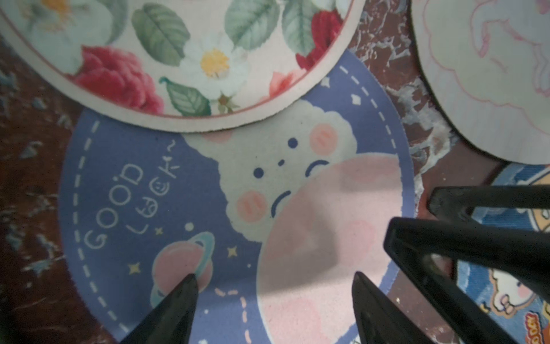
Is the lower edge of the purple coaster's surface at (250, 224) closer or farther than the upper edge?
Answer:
farther
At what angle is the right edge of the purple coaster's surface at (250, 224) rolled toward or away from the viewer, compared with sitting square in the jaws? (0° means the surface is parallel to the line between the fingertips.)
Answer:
9 deg away
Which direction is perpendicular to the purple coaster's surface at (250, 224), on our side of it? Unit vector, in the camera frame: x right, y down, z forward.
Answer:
[0.15, 0.08, -0.98]
